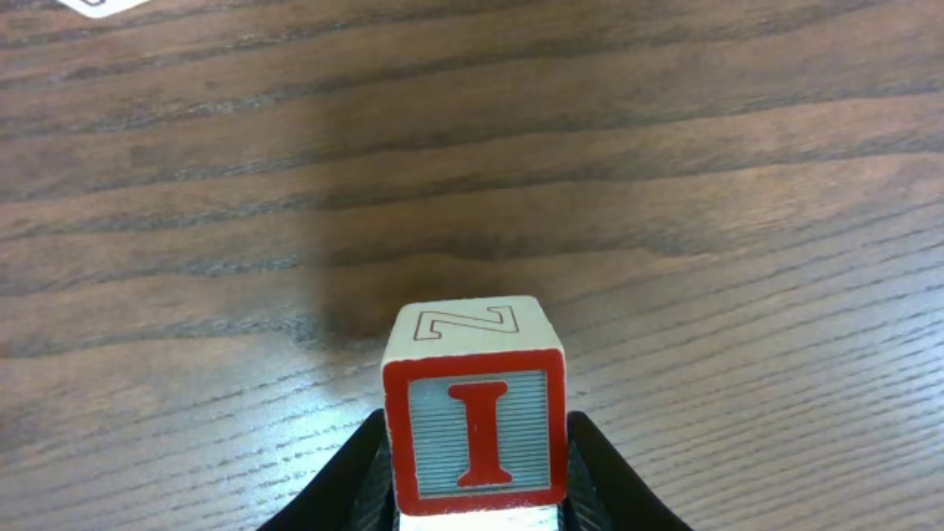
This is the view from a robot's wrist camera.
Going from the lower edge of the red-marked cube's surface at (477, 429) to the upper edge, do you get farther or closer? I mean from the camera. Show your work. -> Normal (right, down, forward): (0.03, 0.12, -0.99)
Result: Closer
